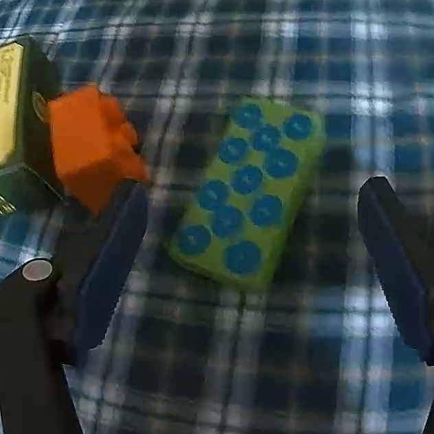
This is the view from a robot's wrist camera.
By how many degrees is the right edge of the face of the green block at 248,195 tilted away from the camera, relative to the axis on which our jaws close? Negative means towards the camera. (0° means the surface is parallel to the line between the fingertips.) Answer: -6
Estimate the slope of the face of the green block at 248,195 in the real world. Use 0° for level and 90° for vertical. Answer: 3 degrees
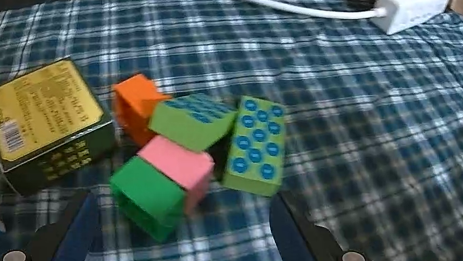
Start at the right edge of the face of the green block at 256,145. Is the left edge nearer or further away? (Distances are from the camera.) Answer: nearer
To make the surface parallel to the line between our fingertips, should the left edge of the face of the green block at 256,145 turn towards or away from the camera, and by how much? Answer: turn it 2 degrees away from the camera
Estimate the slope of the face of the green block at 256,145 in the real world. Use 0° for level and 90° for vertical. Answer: 1 degree
